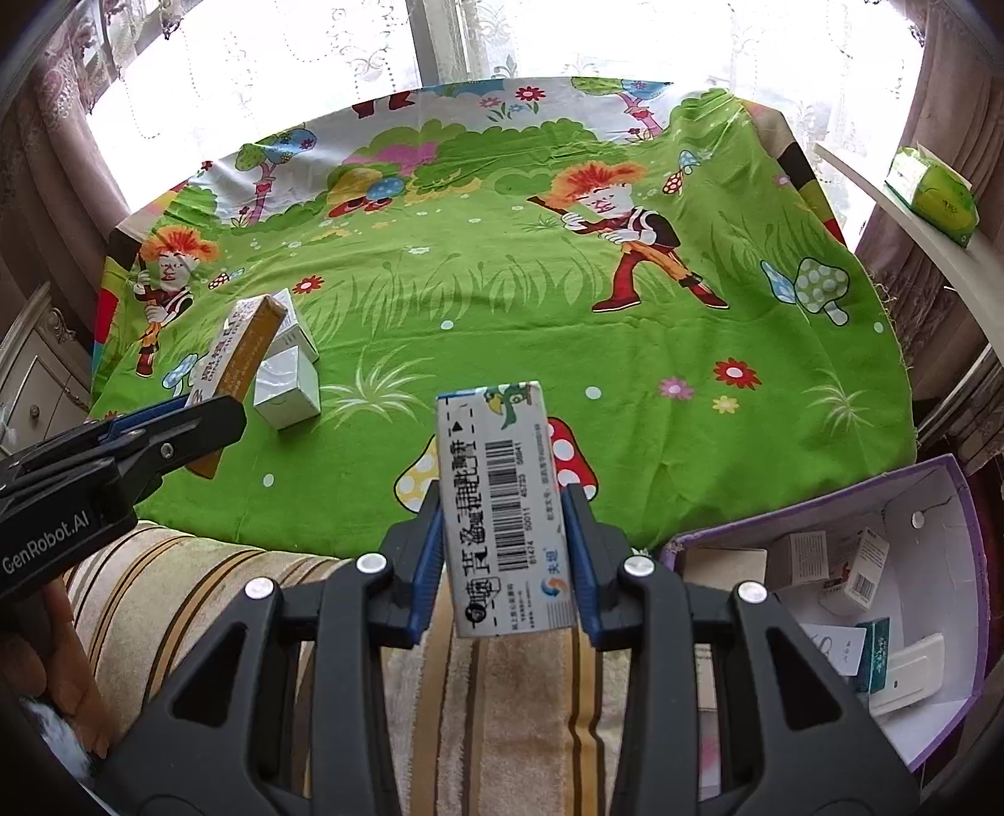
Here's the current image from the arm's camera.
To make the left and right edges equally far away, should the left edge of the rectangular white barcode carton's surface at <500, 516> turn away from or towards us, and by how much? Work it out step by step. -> Normal (right, down, forward): (-0.10, -0.37, -0.92)
Result: turn it 6 degrees towards us
